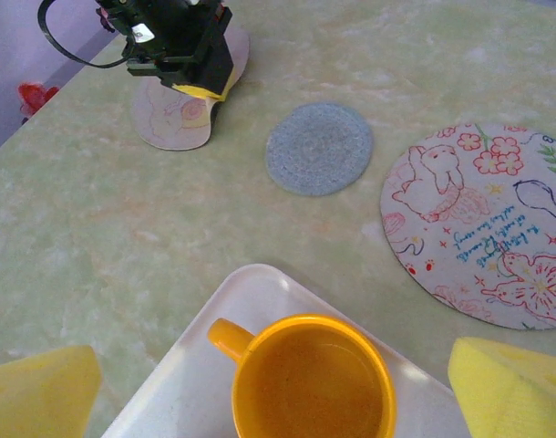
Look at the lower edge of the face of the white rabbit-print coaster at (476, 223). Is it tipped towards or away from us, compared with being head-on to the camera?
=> towards
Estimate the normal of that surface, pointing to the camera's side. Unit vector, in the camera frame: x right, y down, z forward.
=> [-0.22, -0.42, -0.88]
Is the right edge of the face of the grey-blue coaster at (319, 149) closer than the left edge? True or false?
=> true
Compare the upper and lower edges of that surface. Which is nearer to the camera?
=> lower
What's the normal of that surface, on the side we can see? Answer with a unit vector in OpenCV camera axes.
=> [-0.23, -0.43, -0.88]
